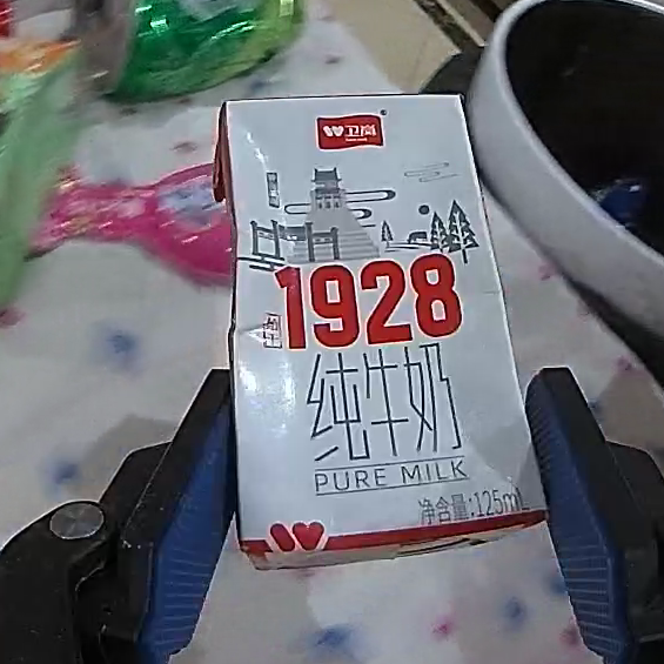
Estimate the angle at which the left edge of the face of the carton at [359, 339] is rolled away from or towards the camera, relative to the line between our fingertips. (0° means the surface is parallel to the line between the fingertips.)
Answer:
towards by 6°
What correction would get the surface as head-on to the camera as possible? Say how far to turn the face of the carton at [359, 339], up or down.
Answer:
turn it down by 21°
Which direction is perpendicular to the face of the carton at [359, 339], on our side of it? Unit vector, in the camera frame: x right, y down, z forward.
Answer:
x=0.06, y=-0.37, z=-0.93
